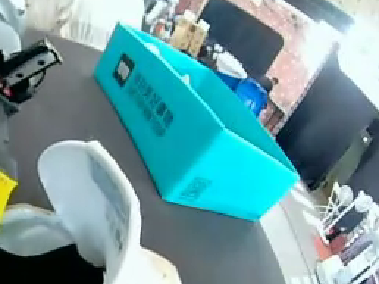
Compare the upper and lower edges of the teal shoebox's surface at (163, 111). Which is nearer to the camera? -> Lower
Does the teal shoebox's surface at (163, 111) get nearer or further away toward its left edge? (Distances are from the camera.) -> Further away
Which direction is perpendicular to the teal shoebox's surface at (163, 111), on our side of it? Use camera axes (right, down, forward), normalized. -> x=-0.64, y=-0.24, z=-0.73
